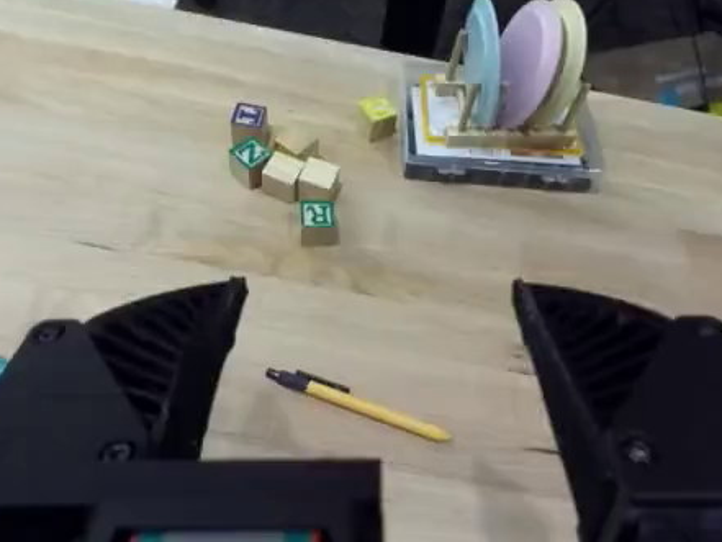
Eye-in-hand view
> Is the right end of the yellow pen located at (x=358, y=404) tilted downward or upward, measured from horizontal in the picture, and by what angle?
22° down.
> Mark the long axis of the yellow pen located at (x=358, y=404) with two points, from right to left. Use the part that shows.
(x=450, y=440) and (x=268, y=368)
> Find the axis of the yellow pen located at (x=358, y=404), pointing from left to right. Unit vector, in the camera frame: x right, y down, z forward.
[0.93, 0.35, -0.09]
